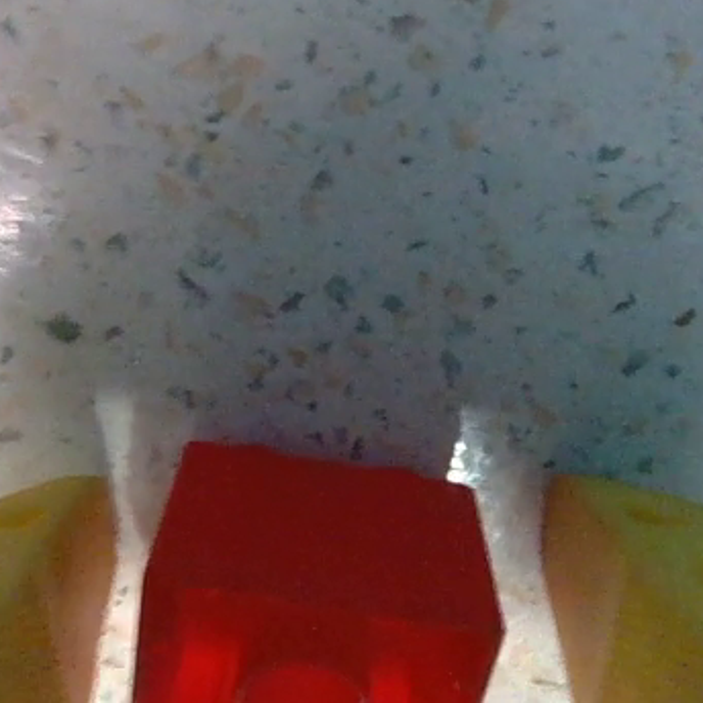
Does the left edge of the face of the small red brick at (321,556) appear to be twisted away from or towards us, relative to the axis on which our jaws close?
towards
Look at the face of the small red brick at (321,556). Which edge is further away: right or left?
right
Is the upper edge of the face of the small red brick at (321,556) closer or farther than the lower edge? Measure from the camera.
farther
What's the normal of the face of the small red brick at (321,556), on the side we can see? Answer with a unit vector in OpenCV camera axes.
x=0.17, y=-0.86, z=-0.48
